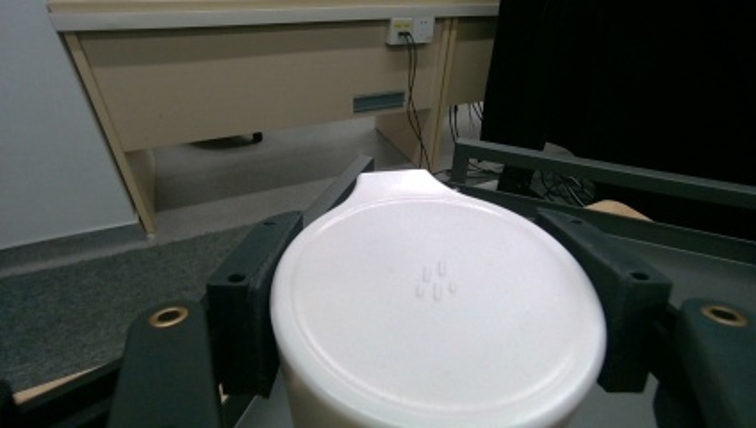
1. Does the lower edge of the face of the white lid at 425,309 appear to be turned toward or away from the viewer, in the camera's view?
toward
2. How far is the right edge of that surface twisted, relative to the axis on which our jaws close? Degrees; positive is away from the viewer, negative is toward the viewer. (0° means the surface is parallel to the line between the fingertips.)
2
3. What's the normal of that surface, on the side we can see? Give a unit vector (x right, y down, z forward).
[0.03, -0.78, -0.62]
